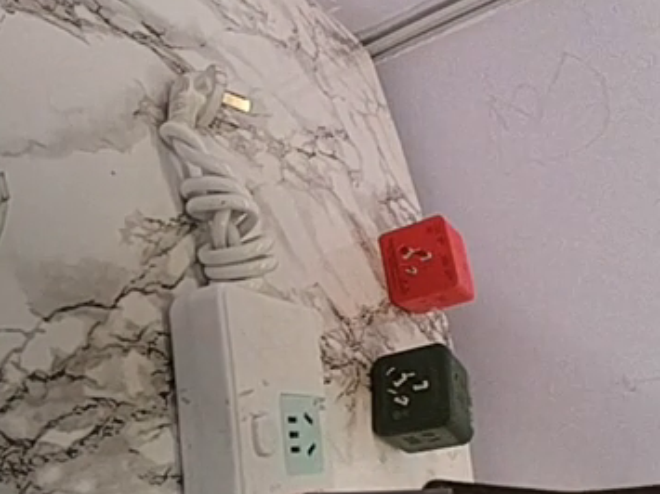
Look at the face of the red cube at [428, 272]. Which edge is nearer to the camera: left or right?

Right.

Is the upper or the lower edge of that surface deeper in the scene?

Upper.

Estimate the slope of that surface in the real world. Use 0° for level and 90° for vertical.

89 deg.

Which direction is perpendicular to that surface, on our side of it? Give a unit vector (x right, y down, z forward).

[-0.46, -0.18, -0.87]

